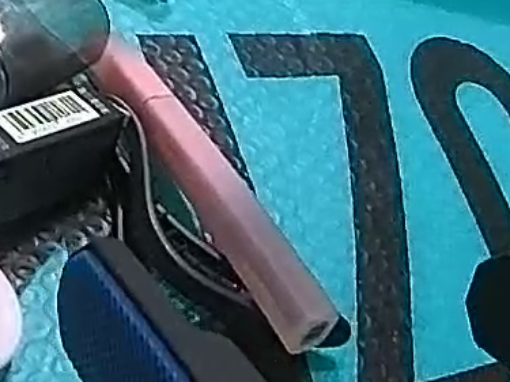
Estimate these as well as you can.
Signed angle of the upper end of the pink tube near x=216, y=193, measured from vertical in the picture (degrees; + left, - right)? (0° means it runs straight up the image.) 35
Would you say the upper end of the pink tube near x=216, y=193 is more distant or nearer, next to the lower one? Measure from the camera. More distant.
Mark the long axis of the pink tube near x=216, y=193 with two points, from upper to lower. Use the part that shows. x=103, y=42 and x=317, y=348
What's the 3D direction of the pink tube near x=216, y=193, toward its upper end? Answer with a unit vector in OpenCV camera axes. [-0.55, -0.68, 0.49]
